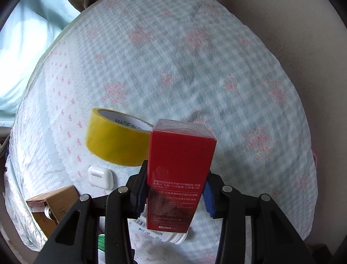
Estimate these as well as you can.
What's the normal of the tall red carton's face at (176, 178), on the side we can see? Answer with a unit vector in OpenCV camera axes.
x=-0.02, y=0.24, z=-0.97
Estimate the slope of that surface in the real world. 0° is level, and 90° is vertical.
14°
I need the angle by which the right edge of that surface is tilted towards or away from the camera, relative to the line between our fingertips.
1° towards
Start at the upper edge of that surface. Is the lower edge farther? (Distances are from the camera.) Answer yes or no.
Yes
